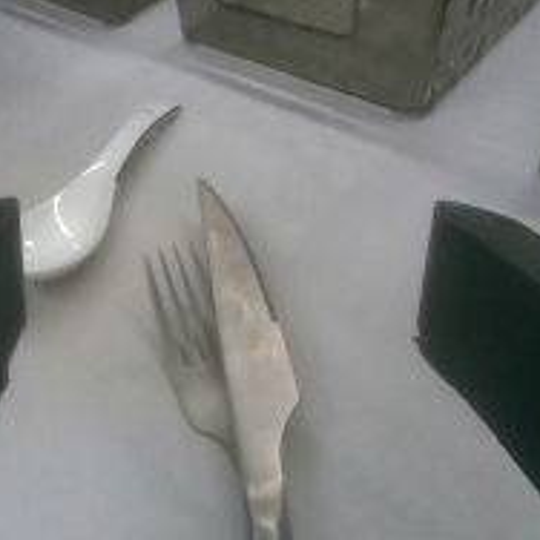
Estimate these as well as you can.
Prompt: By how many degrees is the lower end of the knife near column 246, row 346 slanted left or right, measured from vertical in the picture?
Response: right by 11°

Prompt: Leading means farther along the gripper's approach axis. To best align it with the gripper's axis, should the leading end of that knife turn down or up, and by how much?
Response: turn it down by 25°

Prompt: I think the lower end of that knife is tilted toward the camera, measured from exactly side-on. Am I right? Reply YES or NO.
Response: YES

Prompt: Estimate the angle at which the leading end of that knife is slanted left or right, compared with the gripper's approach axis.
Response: left by 4°

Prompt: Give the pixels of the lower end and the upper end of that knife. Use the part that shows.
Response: column 283, row 539 and column 214, row 177

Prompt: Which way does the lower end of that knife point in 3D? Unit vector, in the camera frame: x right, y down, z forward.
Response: [0.18, 0.76, -0.63]

